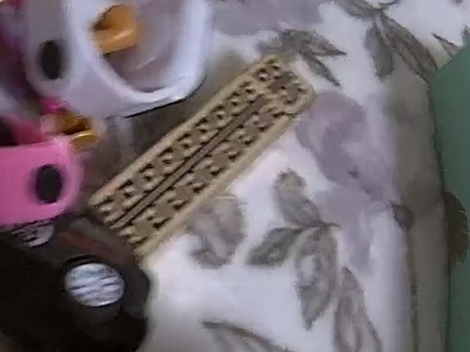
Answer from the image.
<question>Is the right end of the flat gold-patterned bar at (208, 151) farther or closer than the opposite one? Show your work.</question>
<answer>Ends: right (300, 65); left (112, 235)
Axis, left to right (right, down, forward): (0.61, -0.58, 0.54)
Result: farther</answer>
